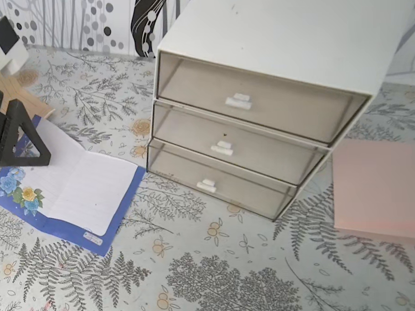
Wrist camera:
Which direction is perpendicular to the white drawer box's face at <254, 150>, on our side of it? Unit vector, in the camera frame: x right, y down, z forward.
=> (-0.33, 0.64, -0.70)
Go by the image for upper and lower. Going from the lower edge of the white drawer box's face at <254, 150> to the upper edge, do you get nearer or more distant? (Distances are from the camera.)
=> nearer
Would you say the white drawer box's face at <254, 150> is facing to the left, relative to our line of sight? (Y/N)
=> Y
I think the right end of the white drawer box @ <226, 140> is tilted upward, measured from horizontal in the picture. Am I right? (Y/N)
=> N
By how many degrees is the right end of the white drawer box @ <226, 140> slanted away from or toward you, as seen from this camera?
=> 4° toward
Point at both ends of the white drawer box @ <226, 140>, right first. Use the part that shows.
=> <316, 171> and <150, 113>
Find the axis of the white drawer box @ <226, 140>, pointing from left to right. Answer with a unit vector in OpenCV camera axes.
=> (0.91, 0.39, -0.09)
